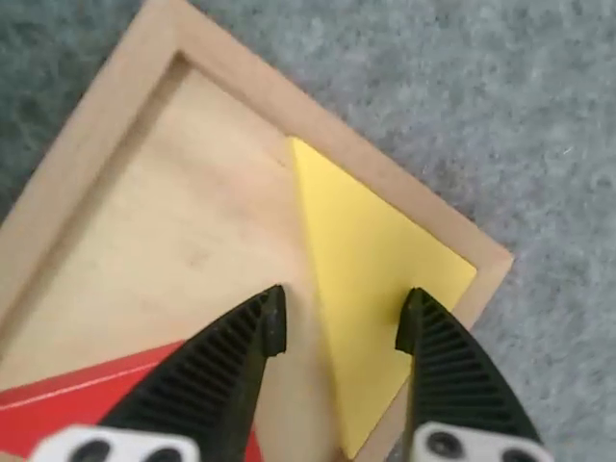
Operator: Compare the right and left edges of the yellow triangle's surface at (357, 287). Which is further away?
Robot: right
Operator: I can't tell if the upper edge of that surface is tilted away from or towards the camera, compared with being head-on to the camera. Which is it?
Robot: towards
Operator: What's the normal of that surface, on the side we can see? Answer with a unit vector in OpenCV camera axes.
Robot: [0.27, 0.20, -0.94]
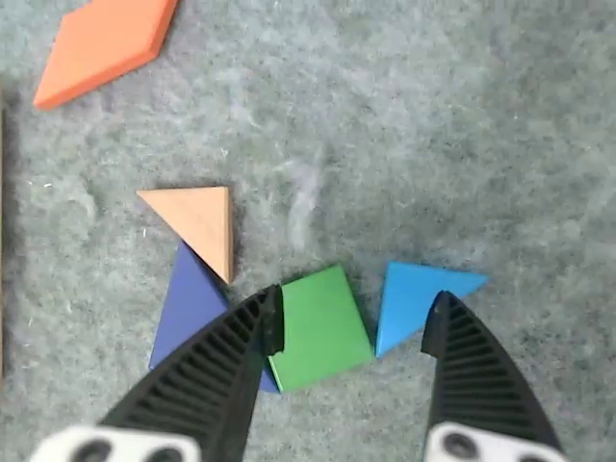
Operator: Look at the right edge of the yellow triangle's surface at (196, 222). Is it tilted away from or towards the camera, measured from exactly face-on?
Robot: towards
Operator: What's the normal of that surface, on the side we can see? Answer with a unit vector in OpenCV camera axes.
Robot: [-0.09, 0.01, -1.00]
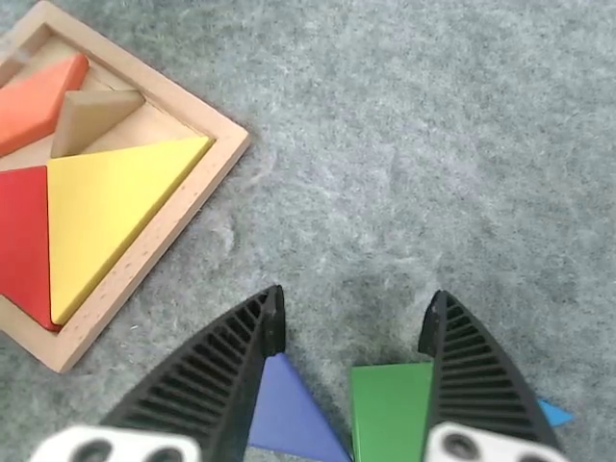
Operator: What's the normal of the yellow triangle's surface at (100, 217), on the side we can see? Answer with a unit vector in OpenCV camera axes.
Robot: [0.04, -0.20, -0.98]
